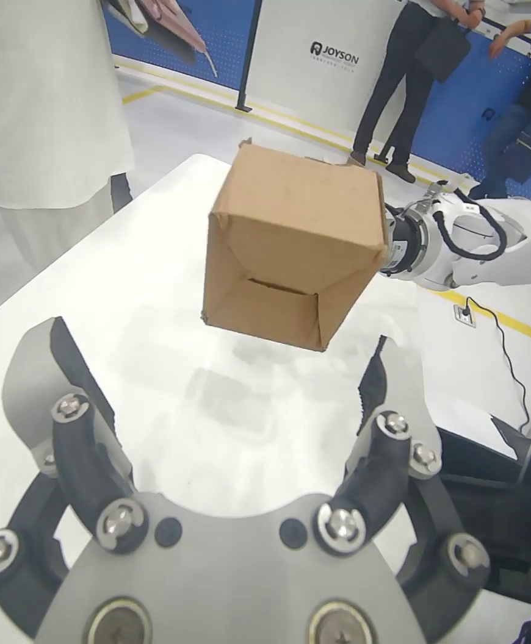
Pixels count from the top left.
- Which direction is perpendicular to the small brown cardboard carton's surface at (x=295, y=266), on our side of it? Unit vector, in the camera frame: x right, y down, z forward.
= [-0.14, 0.78, -0.61]
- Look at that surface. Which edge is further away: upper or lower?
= the lower edge
